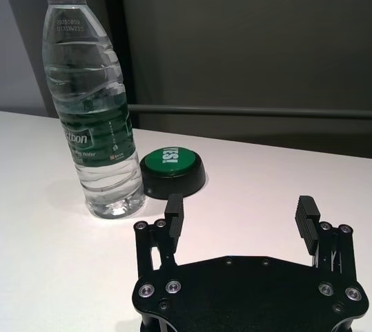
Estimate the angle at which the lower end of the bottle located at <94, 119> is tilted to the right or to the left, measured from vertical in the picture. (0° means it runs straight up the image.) Right by 14°
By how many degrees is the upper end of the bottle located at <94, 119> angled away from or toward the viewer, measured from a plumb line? Away by 2°
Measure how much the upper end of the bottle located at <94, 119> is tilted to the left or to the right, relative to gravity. 0°
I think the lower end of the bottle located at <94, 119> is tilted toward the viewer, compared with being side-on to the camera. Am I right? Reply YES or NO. NO
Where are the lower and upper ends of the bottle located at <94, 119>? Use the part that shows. <118, 217> and <64, 0>
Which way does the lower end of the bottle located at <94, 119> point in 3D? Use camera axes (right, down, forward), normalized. x=0.07, y=0.88, z=0.48
